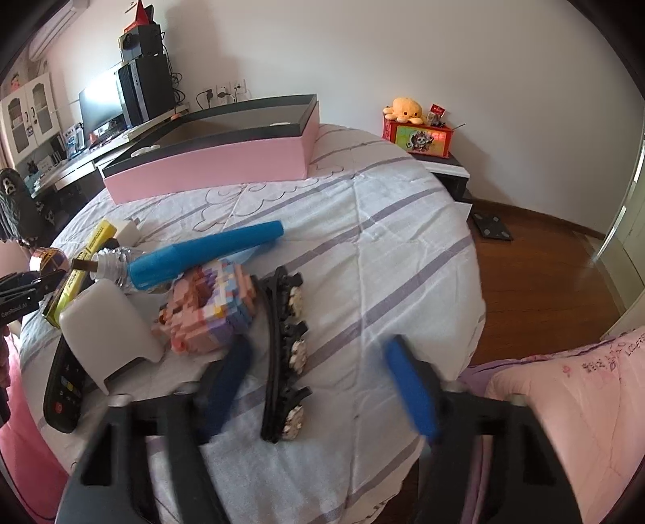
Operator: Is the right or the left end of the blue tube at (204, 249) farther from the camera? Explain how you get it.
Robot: Ends: left (129, 277); right (282, 226)
Axis, right to left (right, down, forward): (-0.69, 0.30, -0.66)
Result: the right end
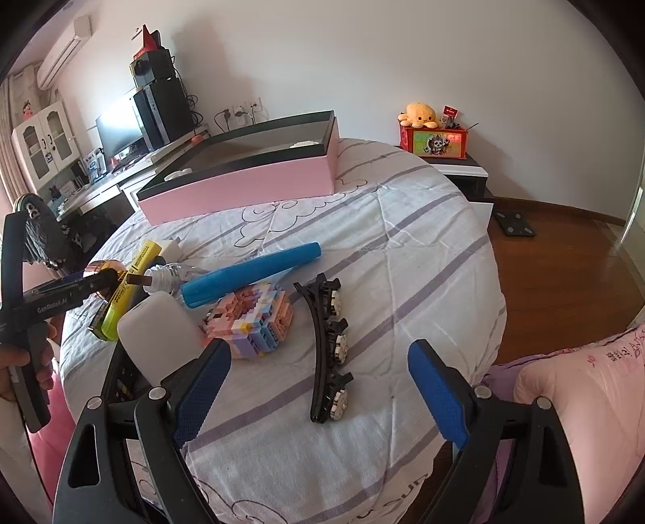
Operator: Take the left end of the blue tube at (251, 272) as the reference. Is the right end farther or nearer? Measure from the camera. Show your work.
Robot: Ends: right (320, 247); left (183, 298)
Axis, left to right (right, down, forward): (0.80, -0.31, 0.51)
Result: farther
